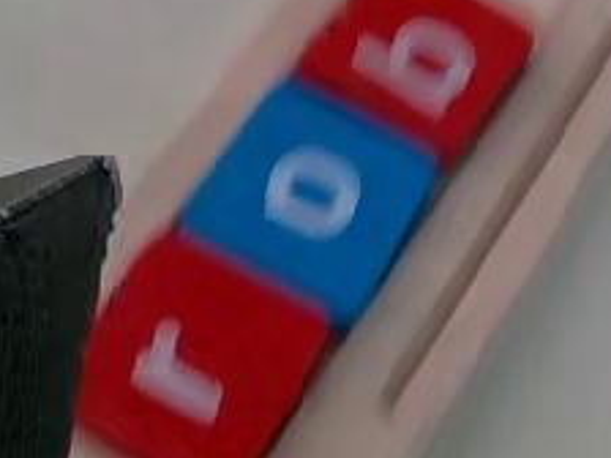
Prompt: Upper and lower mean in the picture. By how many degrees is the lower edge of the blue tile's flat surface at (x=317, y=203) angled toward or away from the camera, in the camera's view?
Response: 23° toward the camera

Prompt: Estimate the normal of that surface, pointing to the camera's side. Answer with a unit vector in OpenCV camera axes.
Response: (0.03, -0.37, -0.93)

